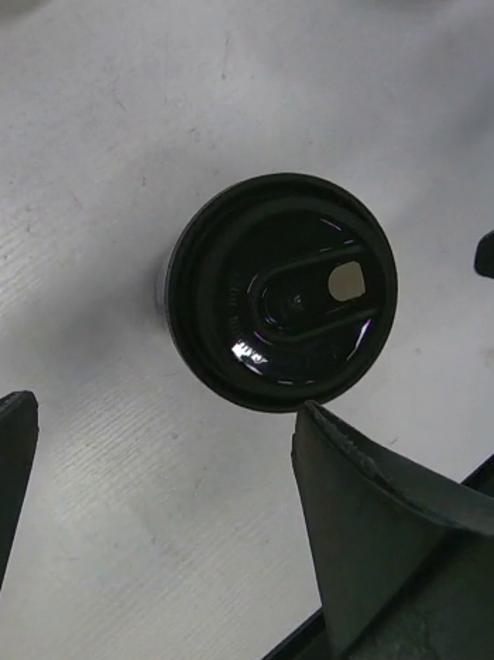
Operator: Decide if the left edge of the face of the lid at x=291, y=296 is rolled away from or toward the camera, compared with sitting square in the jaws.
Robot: toward the camera
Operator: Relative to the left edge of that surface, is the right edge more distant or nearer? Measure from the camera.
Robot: more distant
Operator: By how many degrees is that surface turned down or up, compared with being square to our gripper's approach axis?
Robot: 43 deg up
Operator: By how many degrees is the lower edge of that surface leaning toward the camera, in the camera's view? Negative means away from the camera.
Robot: -3
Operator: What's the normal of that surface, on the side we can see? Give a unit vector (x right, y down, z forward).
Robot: (0.34, 0.11, -0.93)
